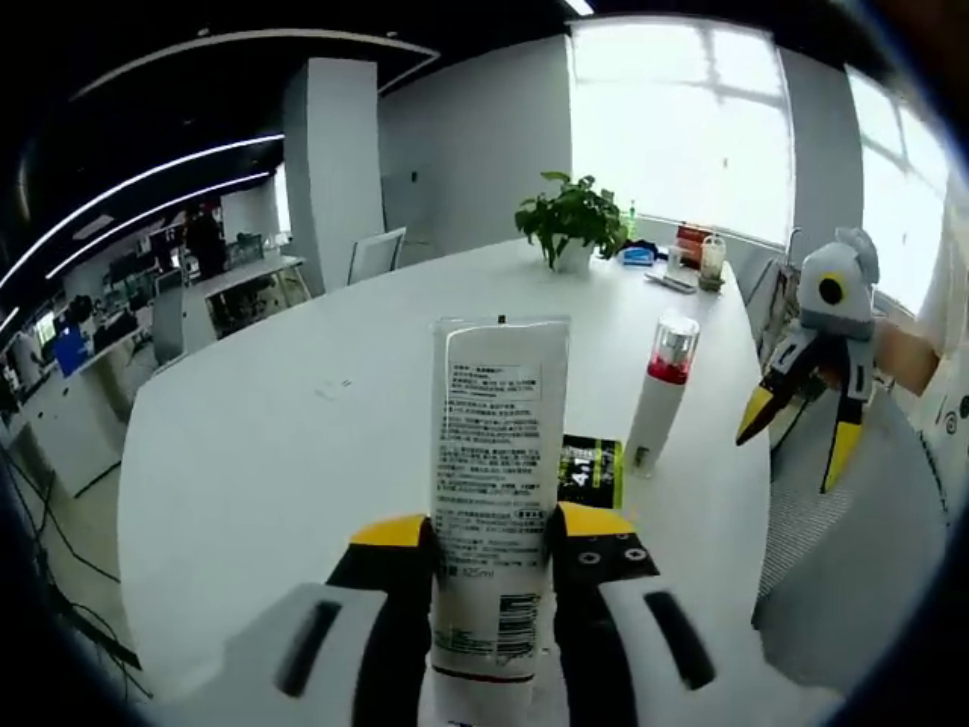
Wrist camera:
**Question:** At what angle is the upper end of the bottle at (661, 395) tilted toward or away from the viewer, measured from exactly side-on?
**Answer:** Toward by 30 degrees

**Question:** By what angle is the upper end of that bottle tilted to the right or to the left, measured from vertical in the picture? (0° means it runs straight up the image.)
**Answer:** Right by 18 degrees

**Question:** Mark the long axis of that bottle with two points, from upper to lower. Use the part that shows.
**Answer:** (683, 315) and (632, 474)

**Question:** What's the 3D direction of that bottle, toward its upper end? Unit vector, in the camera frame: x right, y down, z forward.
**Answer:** [0.01, -0.89, -0.46]

